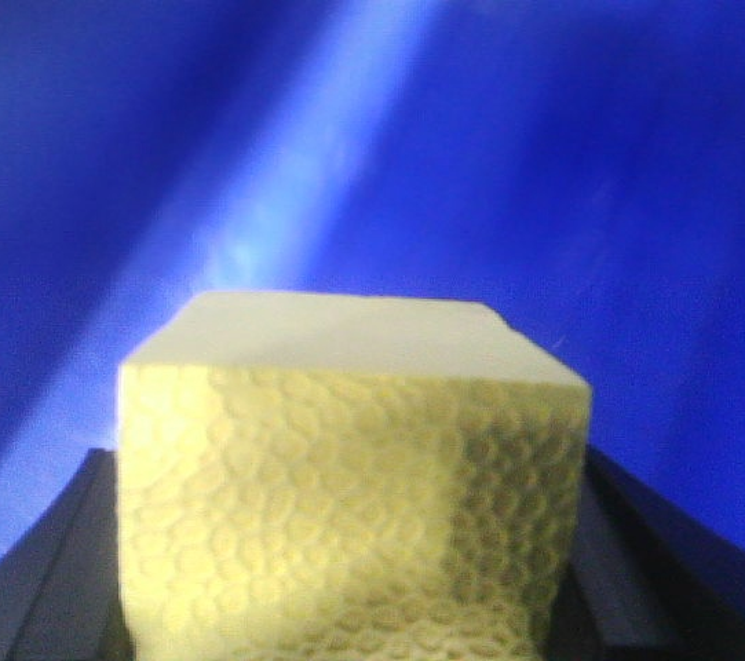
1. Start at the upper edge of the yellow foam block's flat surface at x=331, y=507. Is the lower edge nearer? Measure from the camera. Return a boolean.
False
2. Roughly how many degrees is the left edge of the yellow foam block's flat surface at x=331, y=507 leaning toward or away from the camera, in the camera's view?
Toward the camera by 4 degrees.
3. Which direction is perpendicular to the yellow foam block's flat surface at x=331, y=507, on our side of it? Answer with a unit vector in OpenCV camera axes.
[0.12, 0.18, -0.98]
